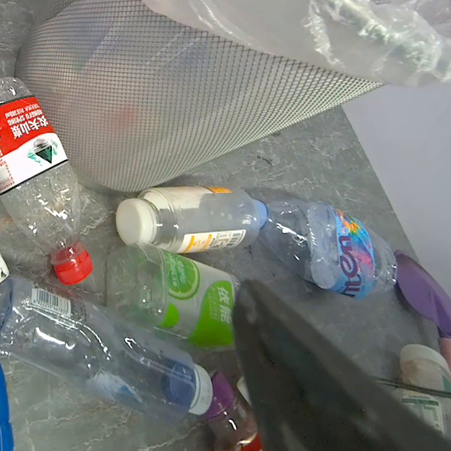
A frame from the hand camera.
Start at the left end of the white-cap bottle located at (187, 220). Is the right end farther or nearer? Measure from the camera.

farther

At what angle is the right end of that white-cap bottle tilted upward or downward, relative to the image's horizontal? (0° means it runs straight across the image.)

upward by 3°

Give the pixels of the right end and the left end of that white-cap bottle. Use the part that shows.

(268, 215) and (116, 223)

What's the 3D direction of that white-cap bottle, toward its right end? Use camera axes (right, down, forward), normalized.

(0.70, -0.09, 0.71)

